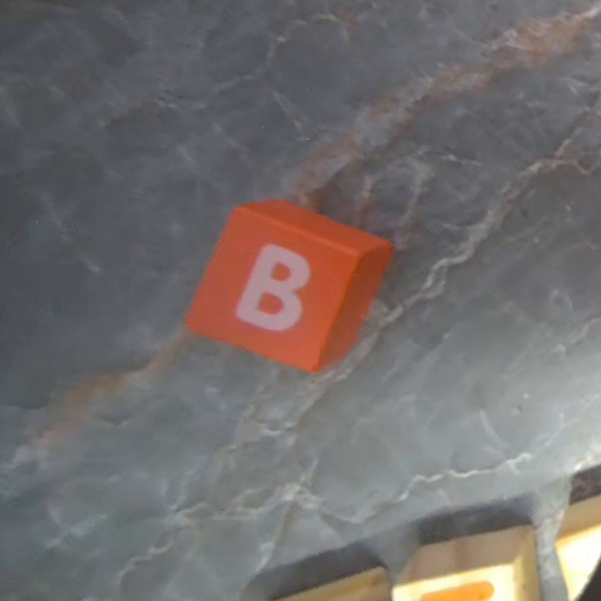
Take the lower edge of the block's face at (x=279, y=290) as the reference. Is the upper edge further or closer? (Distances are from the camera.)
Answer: Closer
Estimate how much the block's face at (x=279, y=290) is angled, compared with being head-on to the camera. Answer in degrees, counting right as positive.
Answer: -34
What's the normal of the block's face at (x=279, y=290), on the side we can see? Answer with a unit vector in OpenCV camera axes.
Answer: x=-0.52, y=0.21, z=-0.83
